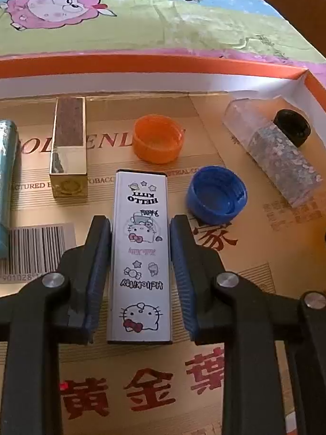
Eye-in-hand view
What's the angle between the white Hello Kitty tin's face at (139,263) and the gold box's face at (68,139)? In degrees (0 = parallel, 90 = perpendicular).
4°.
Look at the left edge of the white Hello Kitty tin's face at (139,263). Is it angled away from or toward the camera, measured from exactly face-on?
Toward the camera.
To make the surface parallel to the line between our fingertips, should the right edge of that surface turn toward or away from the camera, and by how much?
Turn it 8° toward the camera.
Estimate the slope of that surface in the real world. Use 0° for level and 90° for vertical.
4°.
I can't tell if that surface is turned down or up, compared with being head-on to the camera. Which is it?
Up.
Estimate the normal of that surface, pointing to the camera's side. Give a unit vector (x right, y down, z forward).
x=0.21, y=-0.41, z=-0.89
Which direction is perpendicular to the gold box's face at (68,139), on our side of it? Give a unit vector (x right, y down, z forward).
x=0.20, y=-0.48, z=-0.85
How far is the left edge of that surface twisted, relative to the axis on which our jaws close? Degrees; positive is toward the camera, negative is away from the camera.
7
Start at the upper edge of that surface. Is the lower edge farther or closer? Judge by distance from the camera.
Closer.
